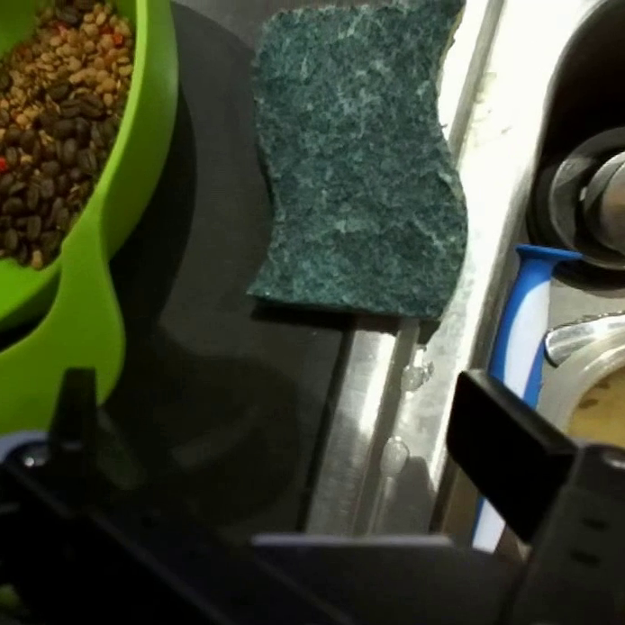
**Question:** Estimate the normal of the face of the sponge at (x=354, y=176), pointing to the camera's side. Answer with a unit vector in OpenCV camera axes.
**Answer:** [-0.23, -0.03, -0.97]

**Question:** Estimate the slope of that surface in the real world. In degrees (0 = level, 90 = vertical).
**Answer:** 5°.

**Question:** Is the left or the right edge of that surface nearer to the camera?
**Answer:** Right.

